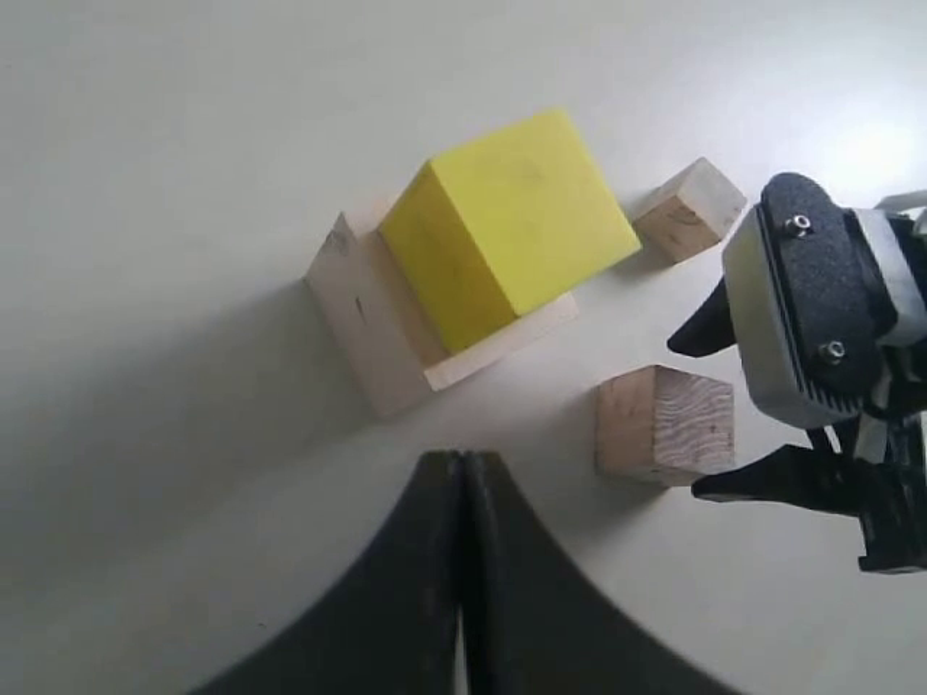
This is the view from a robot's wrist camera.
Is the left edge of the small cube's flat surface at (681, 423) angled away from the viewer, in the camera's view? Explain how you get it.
Normal (right, down, forward): x=0.37, y=-0.23, z=-0.90
Result: Nope.

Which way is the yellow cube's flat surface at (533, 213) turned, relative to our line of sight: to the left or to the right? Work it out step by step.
Normal (right, down, forward): x=0.38, y=-0.24, z=-0.89
Result: To the right.

